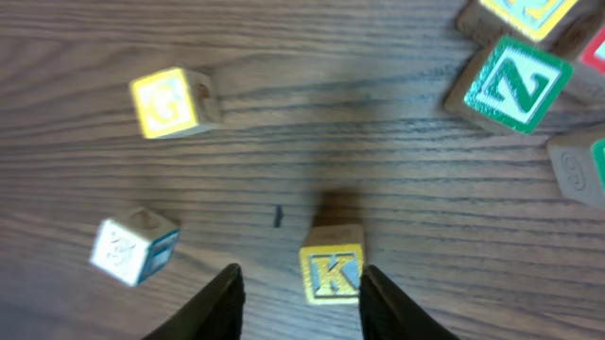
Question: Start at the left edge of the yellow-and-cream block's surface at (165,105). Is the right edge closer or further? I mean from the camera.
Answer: closer

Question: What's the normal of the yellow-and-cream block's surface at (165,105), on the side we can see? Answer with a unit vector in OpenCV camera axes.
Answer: x=-0.19, y=0.13, z=-0.97

